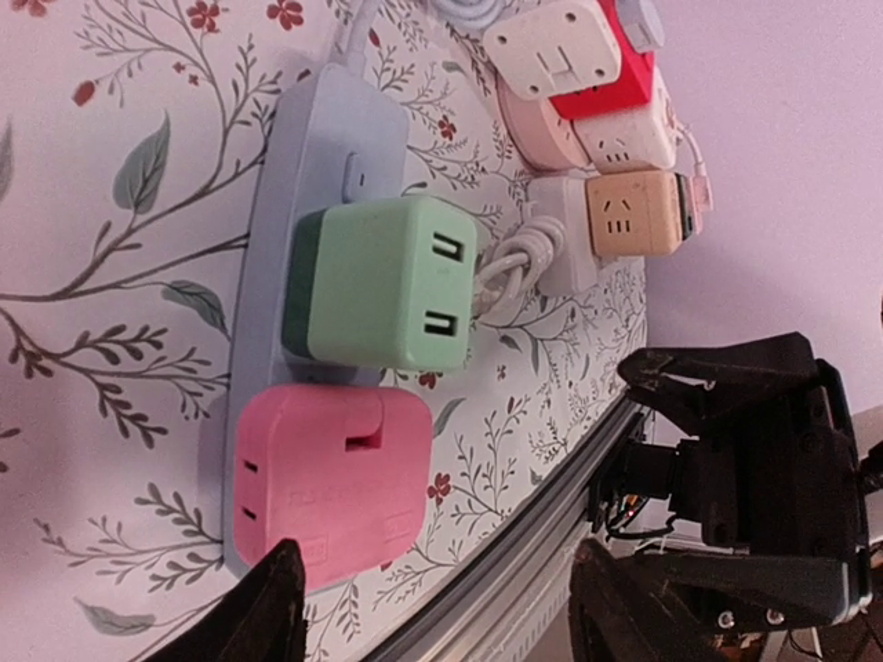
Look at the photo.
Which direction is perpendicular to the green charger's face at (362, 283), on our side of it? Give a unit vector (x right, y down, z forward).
(-0.57, -0.11, -0.82)

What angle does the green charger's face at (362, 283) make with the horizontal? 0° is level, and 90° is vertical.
88 degrees

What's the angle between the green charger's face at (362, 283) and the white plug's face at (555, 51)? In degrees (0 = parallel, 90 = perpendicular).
71 degrees

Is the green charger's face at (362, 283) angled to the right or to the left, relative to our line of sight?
Left

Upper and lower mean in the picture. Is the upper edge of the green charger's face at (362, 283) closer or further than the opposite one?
Further

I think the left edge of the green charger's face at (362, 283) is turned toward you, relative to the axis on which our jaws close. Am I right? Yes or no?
No

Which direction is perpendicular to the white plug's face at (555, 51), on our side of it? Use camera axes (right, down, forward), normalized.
(-0.29, 0.90, -0.31)

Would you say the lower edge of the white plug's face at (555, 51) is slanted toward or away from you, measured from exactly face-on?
Away

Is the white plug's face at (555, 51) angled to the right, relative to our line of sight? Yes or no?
No

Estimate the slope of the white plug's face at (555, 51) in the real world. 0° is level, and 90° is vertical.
90 degrees

